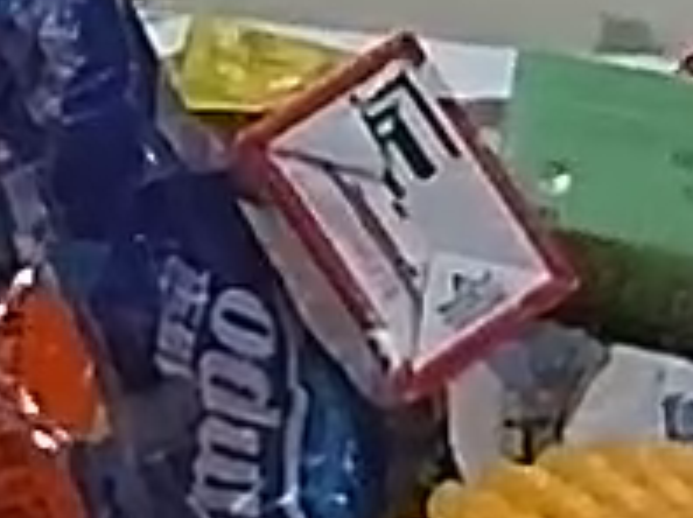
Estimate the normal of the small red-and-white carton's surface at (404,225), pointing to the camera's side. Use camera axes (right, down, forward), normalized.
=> x=0.13, y=-0.18, z=-0.98
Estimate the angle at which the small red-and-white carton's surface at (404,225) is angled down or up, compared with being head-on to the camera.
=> 11 degrees up.
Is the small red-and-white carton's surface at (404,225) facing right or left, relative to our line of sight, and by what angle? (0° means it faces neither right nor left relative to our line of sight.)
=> 9 degrees right.
